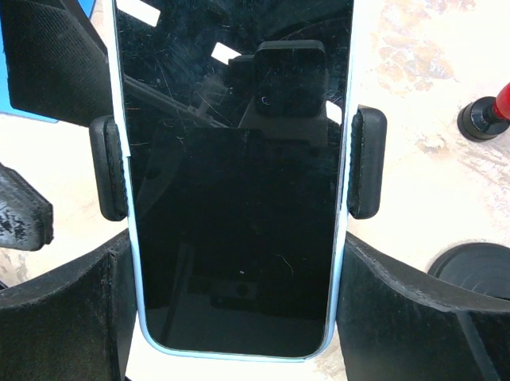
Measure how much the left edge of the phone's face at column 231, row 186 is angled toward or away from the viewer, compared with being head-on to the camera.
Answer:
7 degrees away
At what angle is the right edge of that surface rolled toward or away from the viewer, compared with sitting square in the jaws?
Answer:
5 degrees toward
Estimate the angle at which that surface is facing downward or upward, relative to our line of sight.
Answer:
15 degrees down
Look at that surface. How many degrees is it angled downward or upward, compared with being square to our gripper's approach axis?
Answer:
35 degrees up
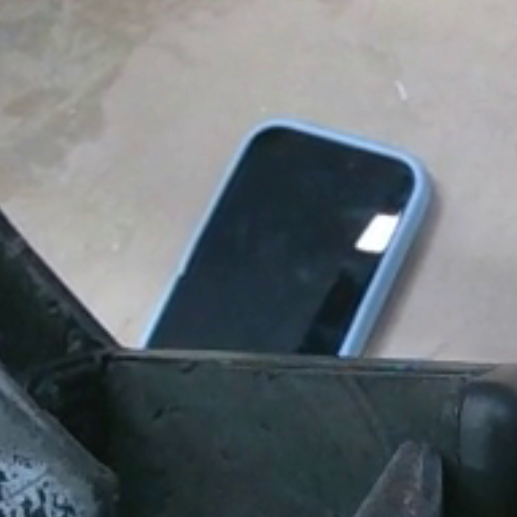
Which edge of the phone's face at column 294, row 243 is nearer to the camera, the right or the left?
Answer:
right
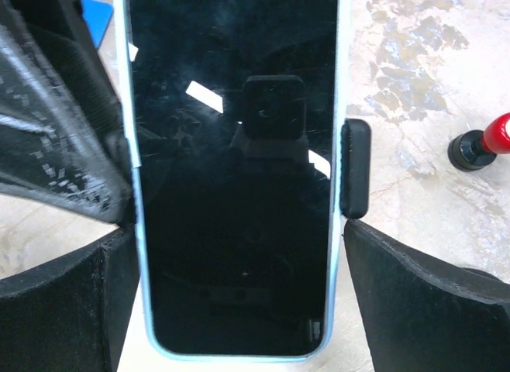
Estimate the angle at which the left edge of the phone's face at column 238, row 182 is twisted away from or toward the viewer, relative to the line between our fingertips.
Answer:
0 degrees
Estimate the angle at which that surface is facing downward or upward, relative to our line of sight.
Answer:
11 degrees down
